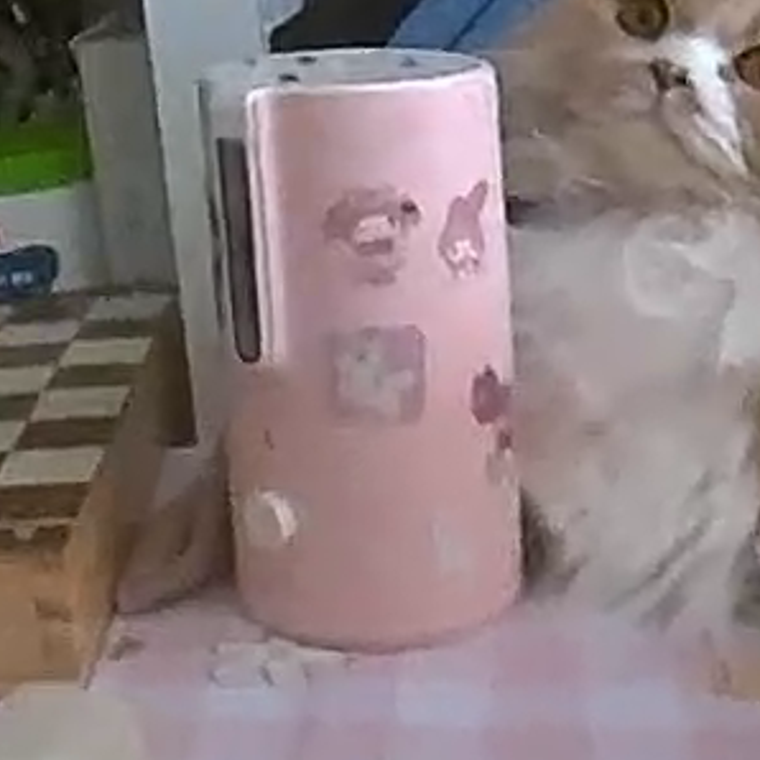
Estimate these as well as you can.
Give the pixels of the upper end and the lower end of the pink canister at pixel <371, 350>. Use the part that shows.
<345, 51> and <389, 651>
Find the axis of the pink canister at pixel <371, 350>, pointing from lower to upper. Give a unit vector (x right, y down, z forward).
(-0.05, -0.96, -0.29)
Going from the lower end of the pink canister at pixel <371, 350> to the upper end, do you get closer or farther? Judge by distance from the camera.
Closer
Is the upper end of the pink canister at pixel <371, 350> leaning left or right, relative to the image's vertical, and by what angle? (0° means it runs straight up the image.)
4° left
